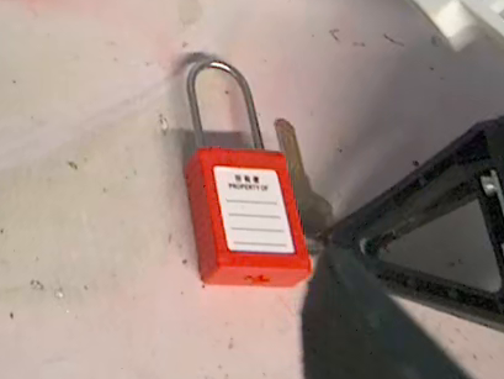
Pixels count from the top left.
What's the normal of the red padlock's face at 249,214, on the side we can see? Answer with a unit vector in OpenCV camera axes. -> [0.37, -0.36, -0.86]
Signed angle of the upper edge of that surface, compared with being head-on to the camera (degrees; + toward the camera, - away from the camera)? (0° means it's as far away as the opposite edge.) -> -21
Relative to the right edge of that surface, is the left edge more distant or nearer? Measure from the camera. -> nearer
